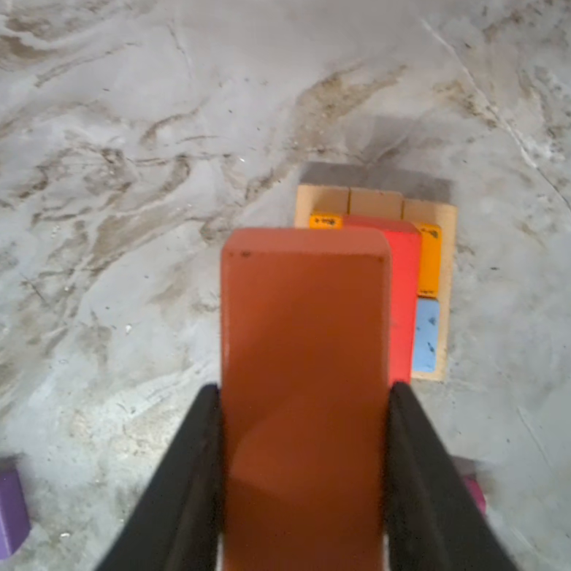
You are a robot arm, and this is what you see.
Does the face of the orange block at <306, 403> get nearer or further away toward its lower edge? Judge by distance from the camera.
Further away

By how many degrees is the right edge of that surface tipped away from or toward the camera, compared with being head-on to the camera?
Toward the camera by 2°

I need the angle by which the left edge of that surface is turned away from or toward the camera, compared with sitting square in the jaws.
Away from the camera by 2°

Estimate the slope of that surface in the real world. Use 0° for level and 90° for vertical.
3°

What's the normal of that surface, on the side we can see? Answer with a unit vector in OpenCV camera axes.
x=-0.07, y=0.30, z=-0.95

